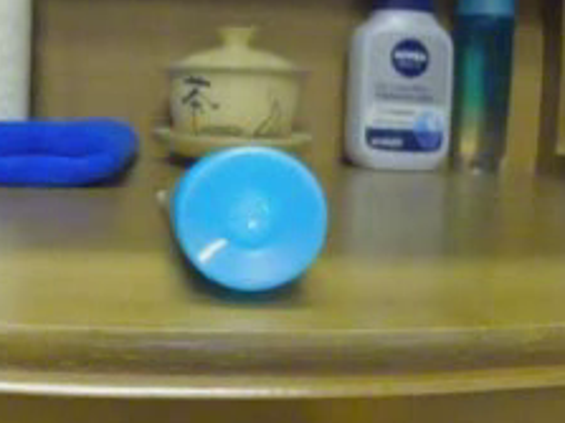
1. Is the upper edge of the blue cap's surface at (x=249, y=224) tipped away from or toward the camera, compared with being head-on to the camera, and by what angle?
8 degrees away from the camera
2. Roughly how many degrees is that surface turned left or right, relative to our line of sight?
2 degrees right
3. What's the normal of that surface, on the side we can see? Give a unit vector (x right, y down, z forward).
x=0.08, y=-0.16, z=-0.98
